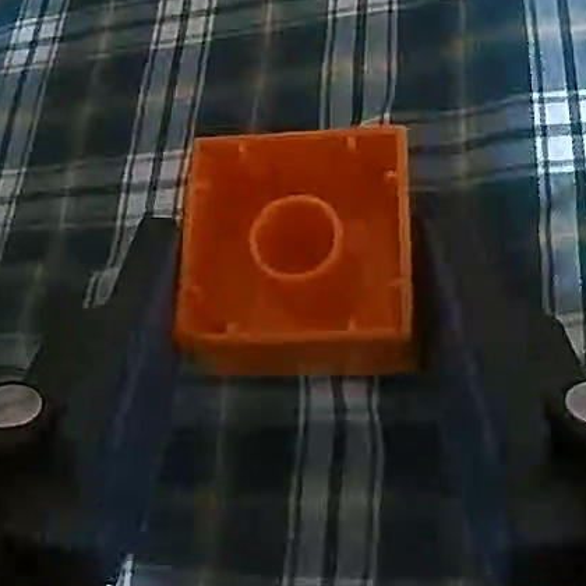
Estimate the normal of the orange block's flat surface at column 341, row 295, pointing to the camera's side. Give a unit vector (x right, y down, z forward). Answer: (-0.22, -0.30, -0.93)
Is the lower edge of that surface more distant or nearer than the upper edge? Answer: nearer
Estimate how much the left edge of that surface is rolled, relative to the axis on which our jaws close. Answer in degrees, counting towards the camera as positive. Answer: -12
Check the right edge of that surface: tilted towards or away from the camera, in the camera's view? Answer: towards
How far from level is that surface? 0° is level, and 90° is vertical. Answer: 7°
